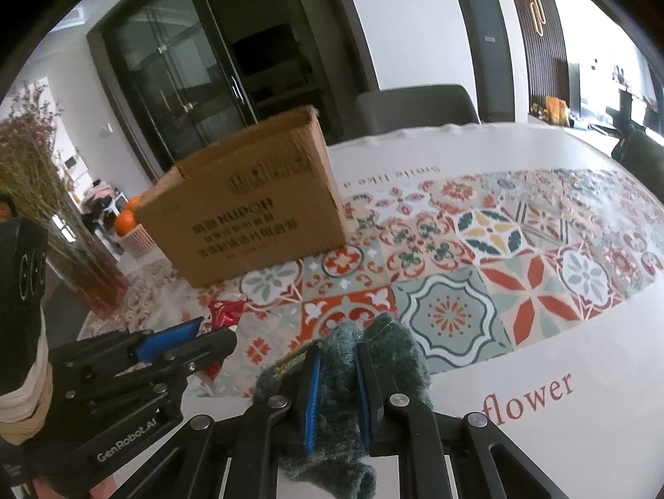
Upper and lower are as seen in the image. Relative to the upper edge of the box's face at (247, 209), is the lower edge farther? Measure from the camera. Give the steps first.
Normal (right, down, forward): (0.07, 0.66, -0.75)
Result: yes

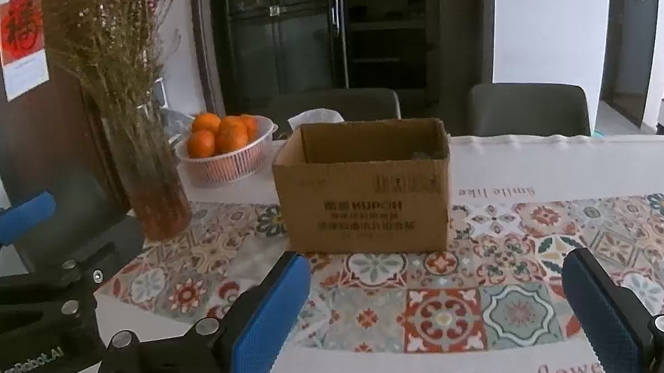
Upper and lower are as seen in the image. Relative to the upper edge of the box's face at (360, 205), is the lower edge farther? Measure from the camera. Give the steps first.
Normal (right, down, forward): (-0.19, 0.55, -0.81)
Result: yes

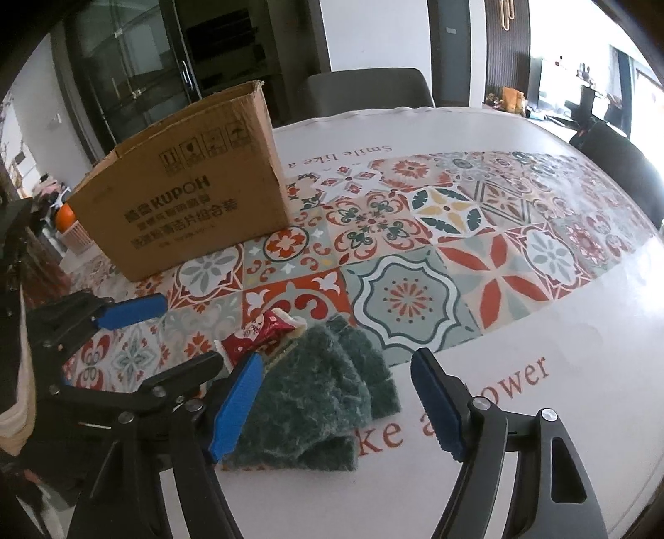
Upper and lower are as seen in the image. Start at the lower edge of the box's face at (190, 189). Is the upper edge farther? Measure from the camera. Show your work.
Normal (right, down, forward): (0.24, 0.75, -0.62)
Result: no

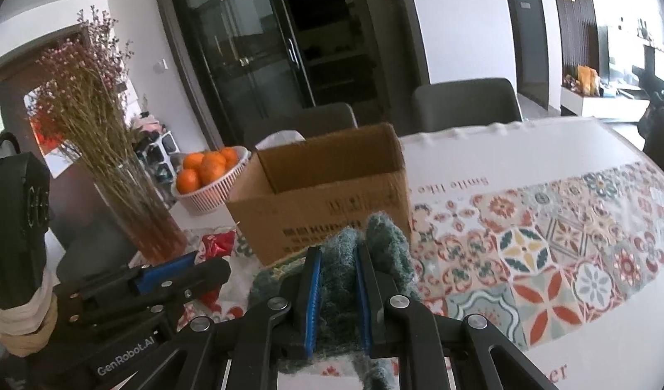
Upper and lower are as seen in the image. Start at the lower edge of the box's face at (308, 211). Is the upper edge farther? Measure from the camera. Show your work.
Normal (right, down, forward): (-0.09, 0.61, -0.79)
Result: no

